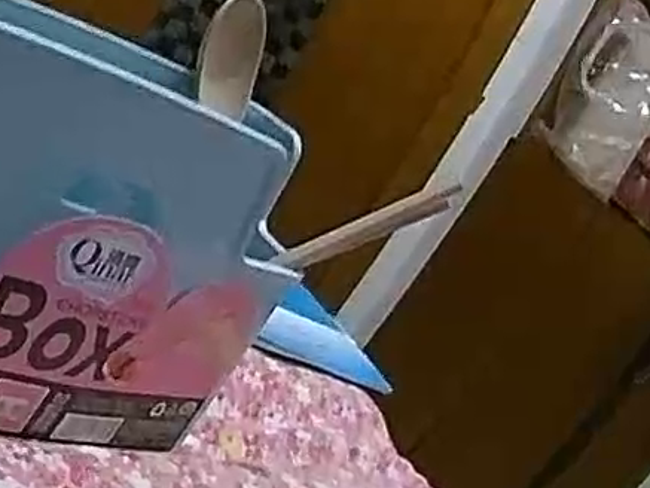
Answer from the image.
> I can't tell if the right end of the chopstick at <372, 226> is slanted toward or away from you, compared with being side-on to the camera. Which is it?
Away.
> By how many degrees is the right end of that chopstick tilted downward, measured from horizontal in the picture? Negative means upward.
-23
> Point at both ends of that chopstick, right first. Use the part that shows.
<461, 189> and <281, 265>
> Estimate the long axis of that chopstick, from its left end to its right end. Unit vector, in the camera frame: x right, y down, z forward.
[0.92, -0.39, 0.11]
